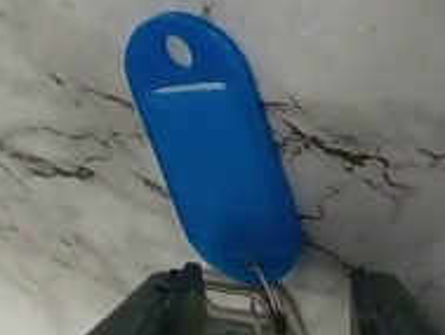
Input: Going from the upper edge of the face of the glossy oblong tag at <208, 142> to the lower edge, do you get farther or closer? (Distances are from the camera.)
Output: Farther
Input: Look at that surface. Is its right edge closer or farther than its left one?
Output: Closer
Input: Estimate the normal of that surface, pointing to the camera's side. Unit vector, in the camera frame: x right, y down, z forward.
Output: x=-0.49, y=0.48, z=-0.73
